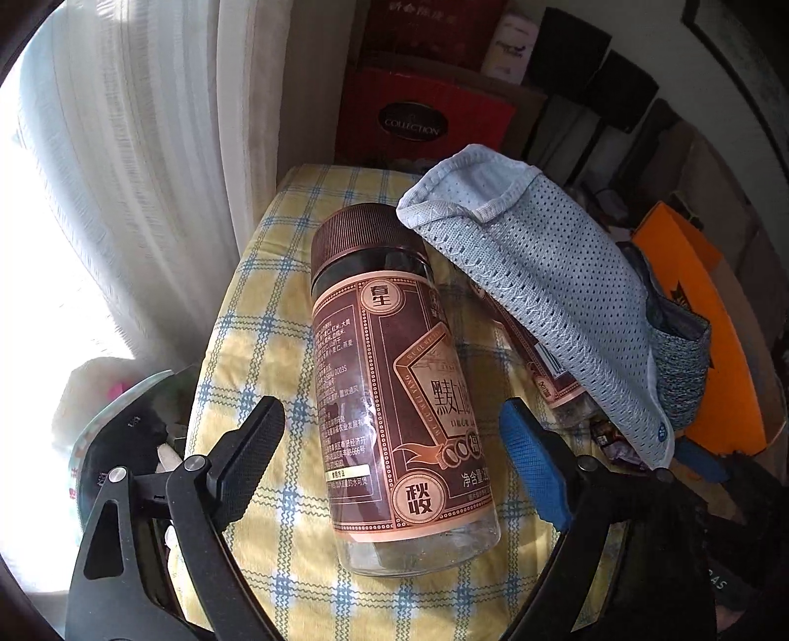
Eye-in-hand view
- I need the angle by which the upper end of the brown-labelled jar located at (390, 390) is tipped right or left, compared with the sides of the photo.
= 8 degrees left
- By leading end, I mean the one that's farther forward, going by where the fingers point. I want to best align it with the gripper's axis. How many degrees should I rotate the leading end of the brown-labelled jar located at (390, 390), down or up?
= turn it 44 degrees down
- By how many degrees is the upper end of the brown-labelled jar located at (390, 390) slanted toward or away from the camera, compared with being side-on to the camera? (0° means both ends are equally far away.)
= 26 degrees away from the camera
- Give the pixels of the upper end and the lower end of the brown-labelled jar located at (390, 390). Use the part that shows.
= (365, 202) and (417, 573)
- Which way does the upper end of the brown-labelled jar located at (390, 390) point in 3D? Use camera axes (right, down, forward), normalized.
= [-0.14, -0.86, 0.50]
